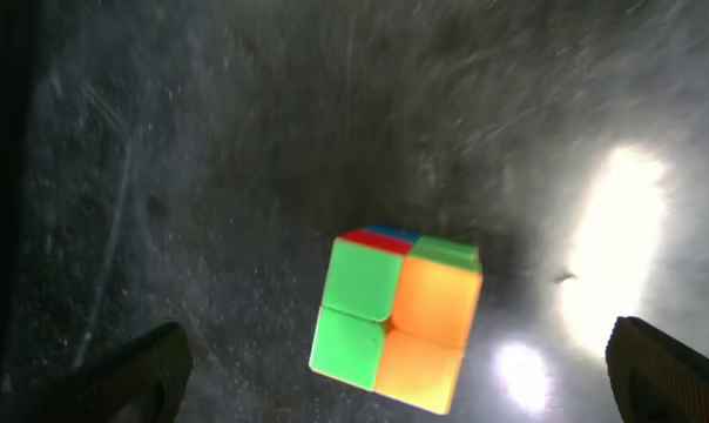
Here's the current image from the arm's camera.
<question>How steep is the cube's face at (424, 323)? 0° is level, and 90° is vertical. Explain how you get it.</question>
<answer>Normal (right, down, forward): x=-0.26, y=0.06, z=-0.96
Up: x=-0.31, y=0.08, z=-0.95
Result: 3 deg</answer>
